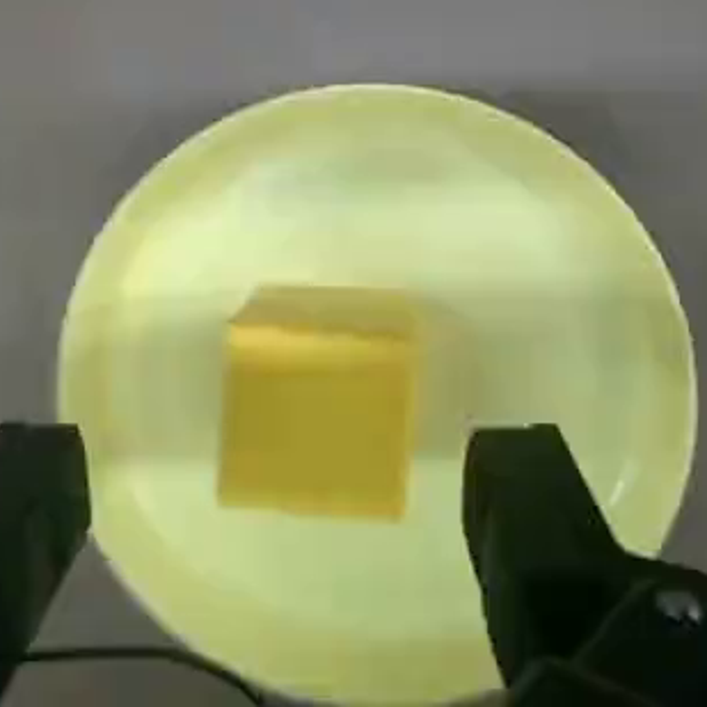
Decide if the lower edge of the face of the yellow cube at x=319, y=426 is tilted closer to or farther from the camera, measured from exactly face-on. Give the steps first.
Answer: Normal (right, down, forward): x=-0.05, y=0.21, z=-0.98
Result: Farther from the camera
